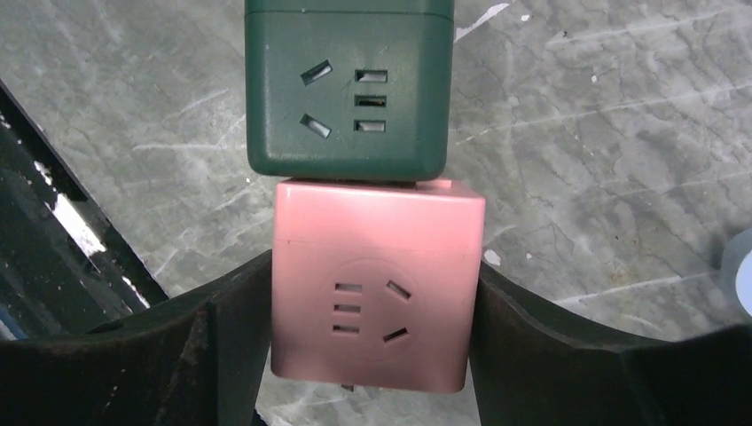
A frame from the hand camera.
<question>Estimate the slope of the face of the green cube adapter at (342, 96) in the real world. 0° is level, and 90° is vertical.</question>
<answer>6 degrees</answer>
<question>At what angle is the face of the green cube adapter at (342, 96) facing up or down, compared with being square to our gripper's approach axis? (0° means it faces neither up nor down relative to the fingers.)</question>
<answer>Up by 45 degrees</answer>
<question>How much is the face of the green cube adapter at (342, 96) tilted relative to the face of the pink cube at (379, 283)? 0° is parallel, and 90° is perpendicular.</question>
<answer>4 degrees</answer>
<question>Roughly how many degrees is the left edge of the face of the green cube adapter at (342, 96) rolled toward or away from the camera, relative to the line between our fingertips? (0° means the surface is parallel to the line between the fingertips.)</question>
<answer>Away from the camera by 2 degrees</answer>
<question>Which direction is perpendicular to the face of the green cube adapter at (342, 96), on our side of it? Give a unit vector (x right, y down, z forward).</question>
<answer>[-0.06, 0.08, -0.99]</answer>
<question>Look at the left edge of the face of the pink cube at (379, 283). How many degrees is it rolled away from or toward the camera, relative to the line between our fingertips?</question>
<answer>Away from the camera by 2 degrees</answer>
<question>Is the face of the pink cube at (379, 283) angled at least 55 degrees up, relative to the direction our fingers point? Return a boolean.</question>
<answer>False</answer>
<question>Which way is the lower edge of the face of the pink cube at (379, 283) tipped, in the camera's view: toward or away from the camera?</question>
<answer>Away from the camera</answer>
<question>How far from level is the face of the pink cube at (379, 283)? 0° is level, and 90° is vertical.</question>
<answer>2 degrees</answer>
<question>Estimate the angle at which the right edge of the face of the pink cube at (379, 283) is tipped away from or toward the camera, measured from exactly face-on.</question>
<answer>Toward the camera by 3 degrees</answer>
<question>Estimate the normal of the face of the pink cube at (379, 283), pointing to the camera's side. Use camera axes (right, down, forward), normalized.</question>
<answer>[-0.06, 0.14, -0.99]</answer>
